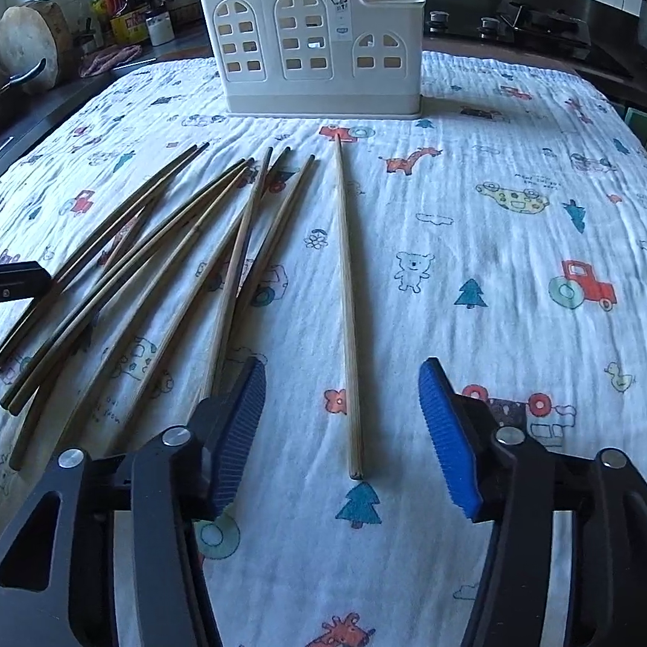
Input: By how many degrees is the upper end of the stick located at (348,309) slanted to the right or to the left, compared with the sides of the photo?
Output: 3° left.
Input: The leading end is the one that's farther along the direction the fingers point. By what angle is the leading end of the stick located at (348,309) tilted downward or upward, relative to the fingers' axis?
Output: 34° up.
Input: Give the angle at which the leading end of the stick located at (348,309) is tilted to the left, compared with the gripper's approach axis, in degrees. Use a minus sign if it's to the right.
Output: 2
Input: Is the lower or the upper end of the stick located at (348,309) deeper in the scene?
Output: Upper.
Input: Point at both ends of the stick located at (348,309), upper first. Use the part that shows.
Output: (337,137) and (357,480)
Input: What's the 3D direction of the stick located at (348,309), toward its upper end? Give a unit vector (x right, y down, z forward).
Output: (-0.01, -0.83, 0.55)
